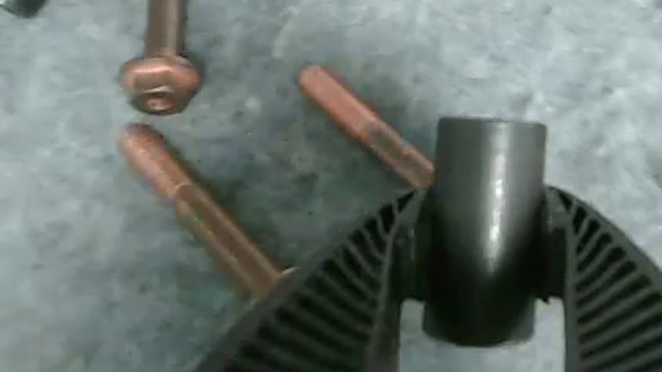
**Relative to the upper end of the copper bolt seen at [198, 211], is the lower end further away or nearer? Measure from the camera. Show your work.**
Ends: lower [266, 293]; upper [128, 126]
Axis, upper to lower (right, down, forward): [0.61, 0.66, -0.43]
Result: Nearer

